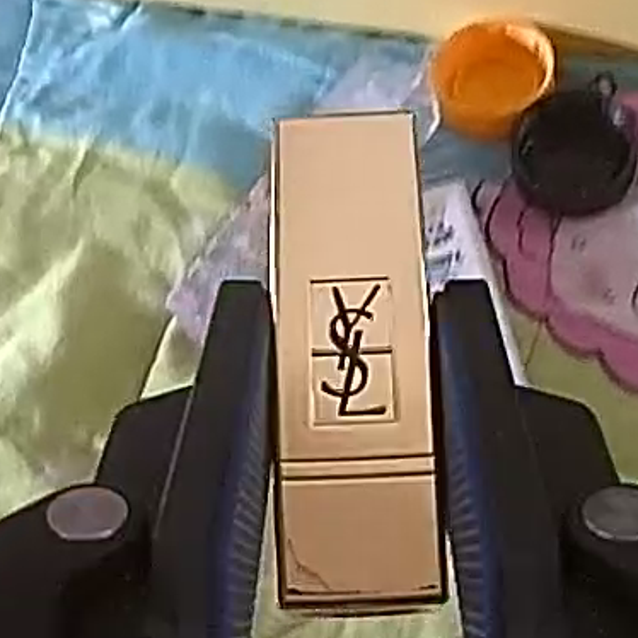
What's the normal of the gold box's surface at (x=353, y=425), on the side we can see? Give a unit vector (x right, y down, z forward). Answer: [-0.08, -0.28, -0.96]
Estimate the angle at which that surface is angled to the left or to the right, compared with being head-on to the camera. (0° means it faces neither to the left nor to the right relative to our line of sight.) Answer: 3° left
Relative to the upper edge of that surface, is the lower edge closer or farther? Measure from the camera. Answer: closer
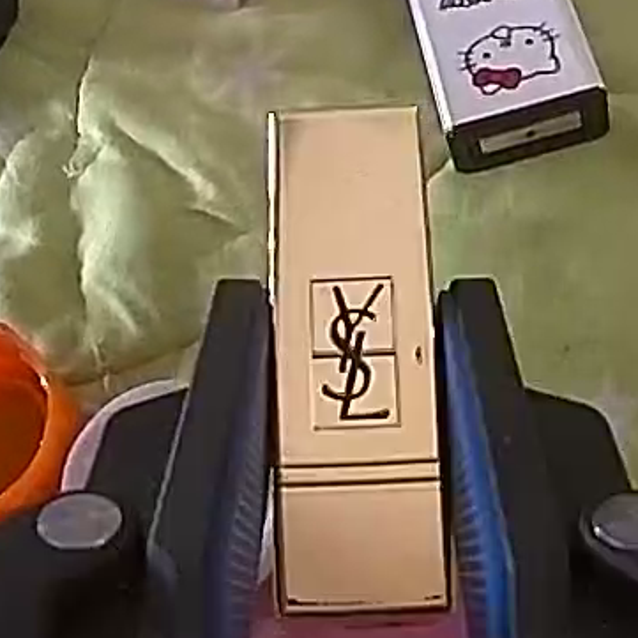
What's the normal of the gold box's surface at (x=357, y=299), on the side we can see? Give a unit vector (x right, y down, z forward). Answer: [-0.11, -0.40, -0.91]
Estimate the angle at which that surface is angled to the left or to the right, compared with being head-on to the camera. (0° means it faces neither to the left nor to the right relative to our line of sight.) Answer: 5° left
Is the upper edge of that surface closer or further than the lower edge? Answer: further
